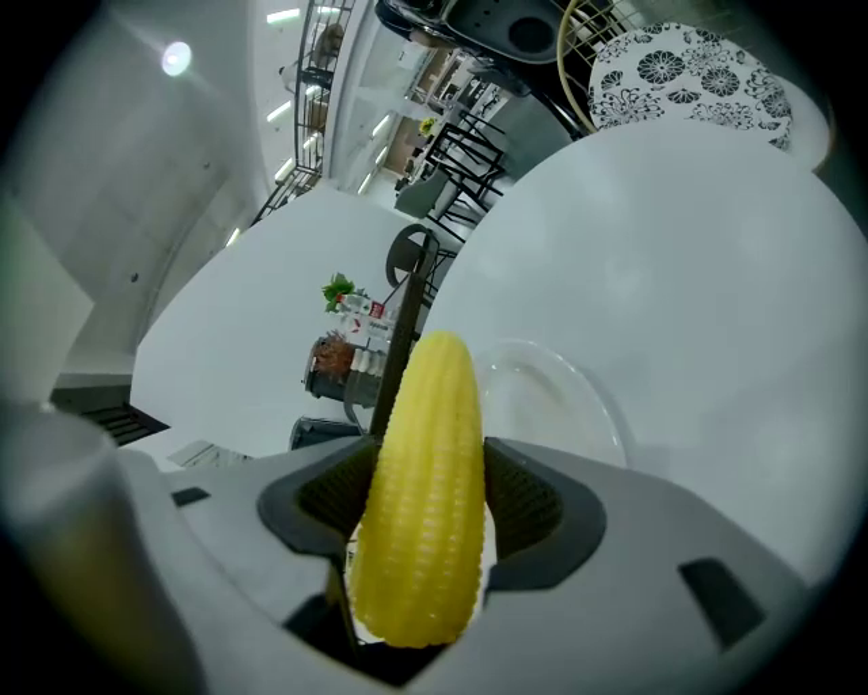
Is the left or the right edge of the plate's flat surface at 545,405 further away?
the left edge
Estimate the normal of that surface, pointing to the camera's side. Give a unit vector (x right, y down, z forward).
[-0.87, -0.26, -0.42]
